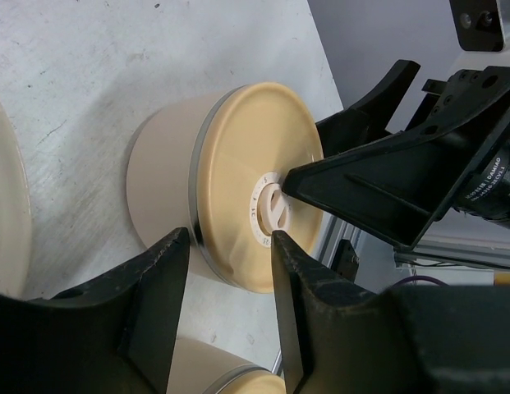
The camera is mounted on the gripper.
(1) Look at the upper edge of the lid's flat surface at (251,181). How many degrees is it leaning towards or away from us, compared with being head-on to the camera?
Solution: 2 deg towards.
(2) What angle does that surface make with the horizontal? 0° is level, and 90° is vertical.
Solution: 1 deg.
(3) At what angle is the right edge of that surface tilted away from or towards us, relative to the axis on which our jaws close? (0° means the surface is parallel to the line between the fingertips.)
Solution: 50 deg away.
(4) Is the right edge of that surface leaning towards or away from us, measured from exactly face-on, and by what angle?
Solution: 52 deg away.
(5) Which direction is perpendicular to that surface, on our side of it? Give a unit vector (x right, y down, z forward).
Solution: [0.79, 0.05, -0.61]
